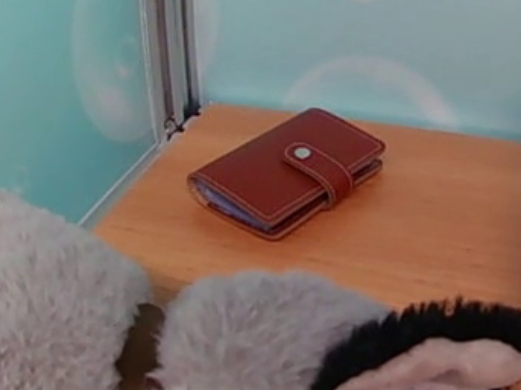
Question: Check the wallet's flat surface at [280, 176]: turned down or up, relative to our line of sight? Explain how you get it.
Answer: Normal (right, down, forward): (-0.08, -0.80, -0.60)
Result: Up.

